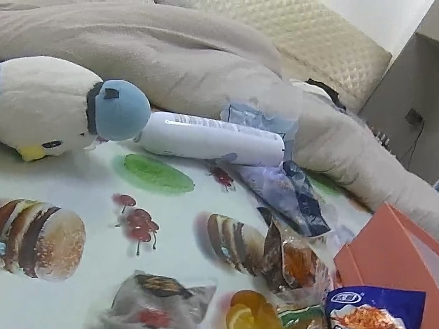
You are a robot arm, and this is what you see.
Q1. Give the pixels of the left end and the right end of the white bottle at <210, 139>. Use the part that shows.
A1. <135, 131> and <284, 152>

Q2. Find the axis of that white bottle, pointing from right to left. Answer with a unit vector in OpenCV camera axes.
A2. x=-0.89, y=-0.10, z=-0.45

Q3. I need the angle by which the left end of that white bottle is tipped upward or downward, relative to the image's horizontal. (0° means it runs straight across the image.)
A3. Up by 8 deg.

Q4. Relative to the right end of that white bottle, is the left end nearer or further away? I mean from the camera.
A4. Nearer.

